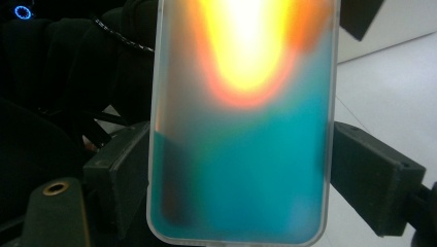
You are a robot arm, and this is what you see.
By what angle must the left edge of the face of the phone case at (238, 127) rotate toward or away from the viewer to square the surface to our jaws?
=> Turn it 3° toward the viewer
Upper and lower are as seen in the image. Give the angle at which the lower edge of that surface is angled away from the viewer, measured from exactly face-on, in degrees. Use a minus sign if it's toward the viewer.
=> -1
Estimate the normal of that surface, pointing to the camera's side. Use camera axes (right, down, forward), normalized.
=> x=-0.04, y=-0.03, z=-1.00
